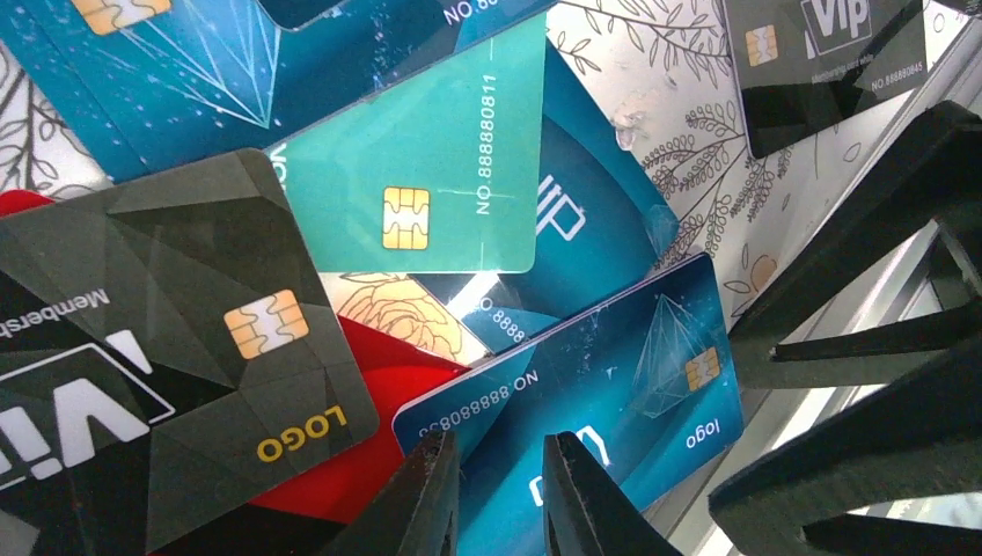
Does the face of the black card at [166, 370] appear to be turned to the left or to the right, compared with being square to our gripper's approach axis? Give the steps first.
Normal (right, down, forward): (0.43, 0.12, -0.90)
Fingers: (0.02, -0.42, 0.91)
Result: To the right
